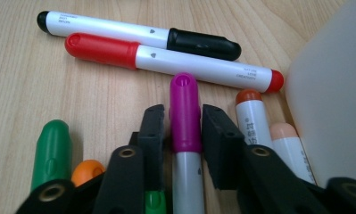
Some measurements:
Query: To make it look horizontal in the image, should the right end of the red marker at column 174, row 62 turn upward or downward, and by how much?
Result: turn it 11 degrees upward
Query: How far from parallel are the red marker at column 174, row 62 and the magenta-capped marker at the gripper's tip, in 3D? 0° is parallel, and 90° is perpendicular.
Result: 78 degrees
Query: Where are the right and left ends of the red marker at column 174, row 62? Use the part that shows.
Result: column 282, row 84 and column 65, row 41
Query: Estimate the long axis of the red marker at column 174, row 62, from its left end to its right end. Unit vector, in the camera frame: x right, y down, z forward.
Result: [0.98, 0.20, 0.03]
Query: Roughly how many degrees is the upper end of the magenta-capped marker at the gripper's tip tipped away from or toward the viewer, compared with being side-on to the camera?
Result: 20 degrees away from the viewer
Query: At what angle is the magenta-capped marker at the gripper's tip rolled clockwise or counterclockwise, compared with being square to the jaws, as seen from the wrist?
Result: 1 degree counterclockwise
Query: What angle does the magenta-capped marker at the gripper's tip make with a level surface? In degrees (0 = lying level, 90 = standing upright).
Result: 2 degrees
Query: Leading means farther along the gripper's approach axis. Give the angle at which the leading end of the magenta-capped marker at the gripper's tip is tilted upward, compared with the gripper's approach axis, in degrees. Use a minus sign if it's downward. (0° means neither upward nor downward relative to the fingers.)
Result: 51
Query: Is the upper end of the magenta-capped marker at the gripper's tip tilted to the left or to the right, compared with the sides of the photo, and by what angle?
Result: 3 degrees to the left
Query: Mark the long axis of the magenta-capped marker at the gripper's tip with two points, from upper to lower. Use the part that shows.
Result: column 182, row 72 and column 186, row 152
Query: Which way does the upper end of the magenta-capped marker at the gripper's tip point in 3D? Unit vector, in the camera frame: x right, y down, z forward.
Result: [-0.04, -0.93, 0.36]
